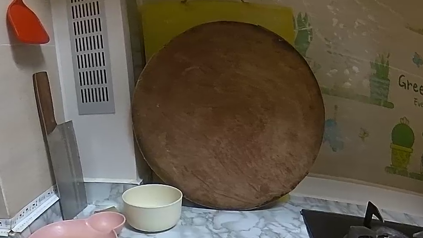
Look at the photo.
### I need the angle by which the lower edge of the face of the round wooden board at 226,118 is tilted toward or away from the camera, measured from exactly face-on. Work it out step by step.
Normal (right, down, forward): x=0.06, y=0.19, z=-0.98
Result: 11° away from the camera

